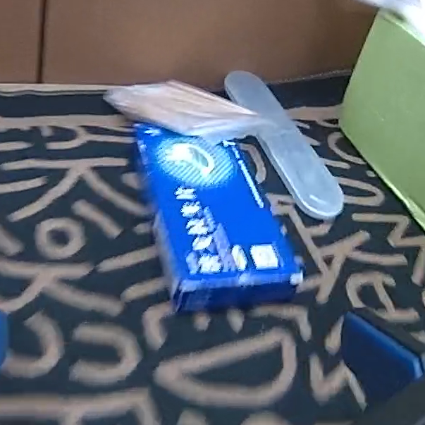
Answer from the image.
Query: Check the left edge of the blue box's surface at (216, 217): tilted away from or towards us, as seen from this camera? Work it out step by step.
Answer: Normal (right, down, forward): x=0.21, y=-0.70, z=-0.68
Result: Towards us
